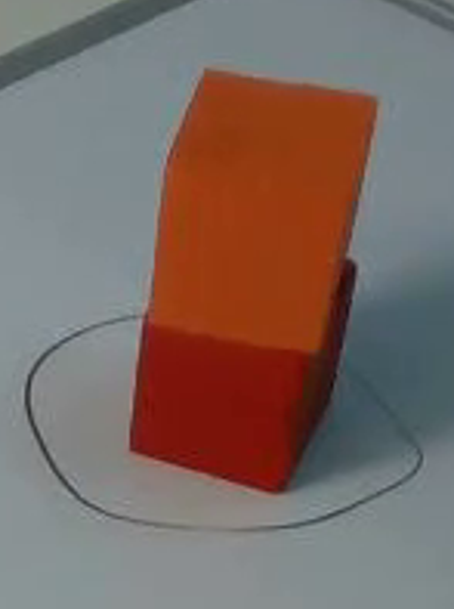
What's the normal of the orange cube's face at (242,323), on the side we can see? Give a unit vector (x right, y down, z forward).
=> x=-0.25, y=0.53, z=-0.81
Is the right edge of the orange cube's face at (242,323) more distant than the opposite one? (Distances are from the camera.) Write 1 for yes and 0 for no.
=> 0
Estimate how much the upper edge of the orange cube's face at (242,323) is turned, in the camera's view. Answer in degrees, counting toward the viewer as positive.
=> 34
